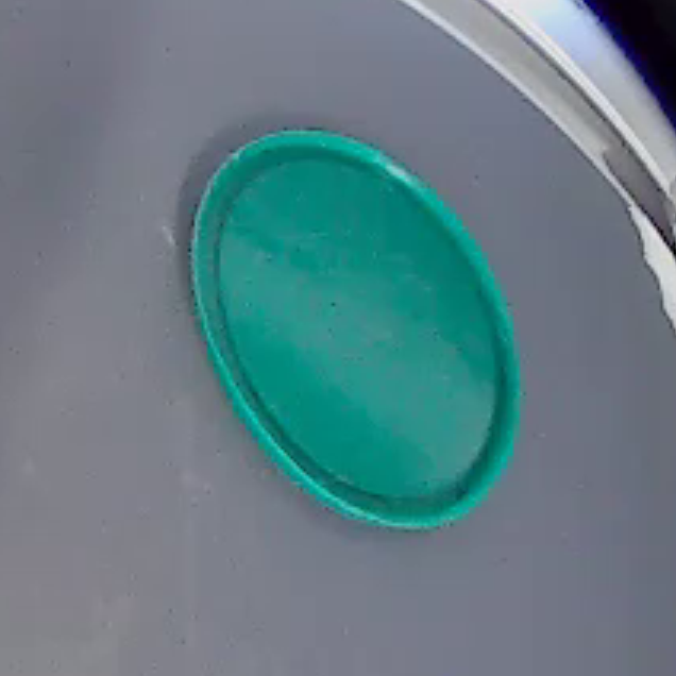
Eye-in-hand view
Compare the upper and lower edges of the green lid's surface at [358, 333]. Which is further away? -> the upper edge
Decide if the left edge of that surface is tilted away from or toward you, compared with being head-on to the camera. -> toward me
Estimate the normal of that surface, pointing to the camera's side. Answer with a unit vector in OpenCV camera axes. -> [0.45, -0.29, -0.85]
